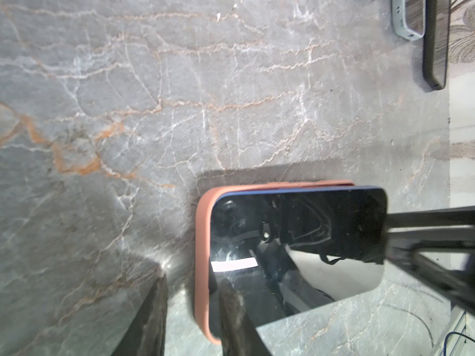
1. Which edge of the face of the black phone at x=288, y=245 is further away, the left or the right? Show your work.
Normal (right, down, forward): x=0.57, y=0.10, z=-0.81
Result: the right edge
